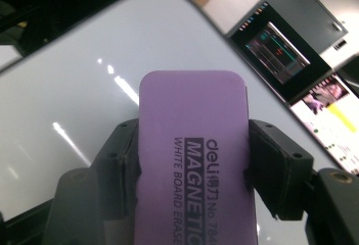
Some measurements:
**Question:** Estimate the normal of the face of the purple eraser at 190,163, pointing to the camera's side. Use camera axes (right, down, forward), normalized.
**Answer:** [0.03, -0.10, -0.99]

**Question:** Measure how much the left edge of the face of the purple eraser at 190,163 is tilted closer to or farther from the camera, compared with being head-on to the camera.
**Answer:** Closer to the camera by 5 deg.

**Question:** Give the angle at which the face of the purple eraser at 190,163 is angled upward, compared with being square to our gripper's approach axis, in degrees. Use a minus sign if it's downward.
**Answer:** 23

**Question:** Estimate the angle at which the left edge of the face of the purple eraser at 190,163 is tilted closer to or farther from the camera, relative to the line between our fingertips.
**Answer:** 0 deg.

